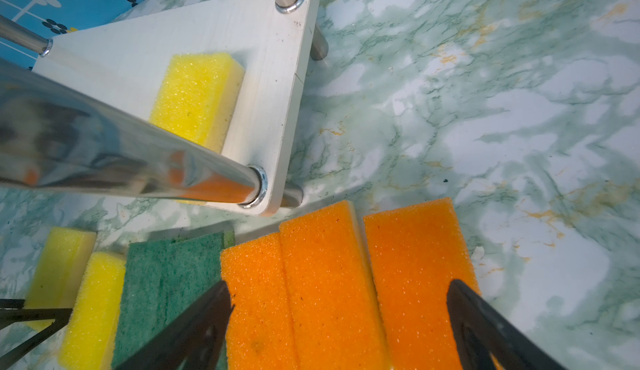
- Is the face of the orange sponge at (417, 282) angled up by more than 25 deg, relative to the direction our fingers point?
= Yes.
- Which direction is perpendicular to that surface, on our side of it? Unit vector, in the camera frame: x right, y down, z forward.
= x=-0.40, y=-0.16, z=-0.90
